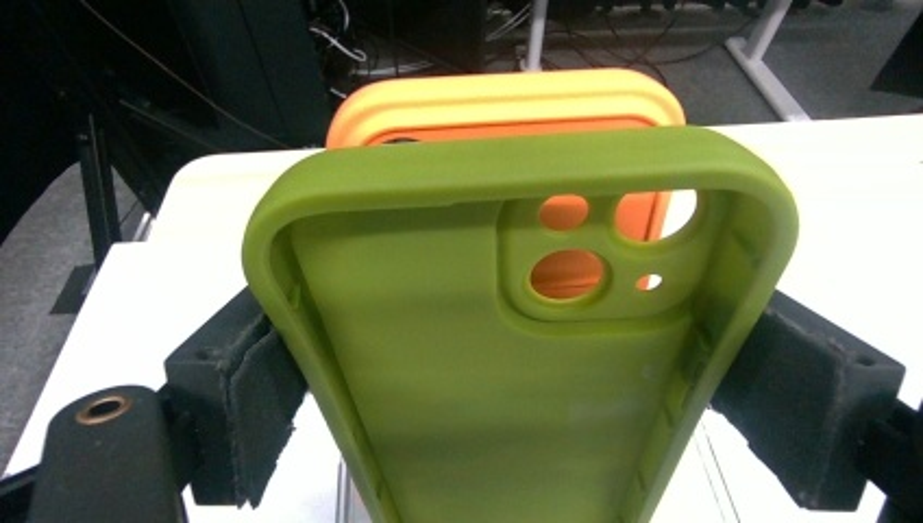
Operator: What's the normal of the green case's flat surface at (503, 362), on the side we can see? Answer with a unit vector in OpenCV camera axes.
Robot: [0.02, 0.61, -0.79]
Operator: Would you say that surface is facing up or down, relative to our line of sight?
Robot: Down.
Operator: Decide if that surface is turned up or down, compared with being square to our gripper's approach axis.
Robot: Down.
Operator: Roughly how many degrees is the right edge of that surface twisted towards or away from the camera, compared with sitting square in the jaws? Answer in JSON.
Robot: {"direction": "away", "degrees": 1}
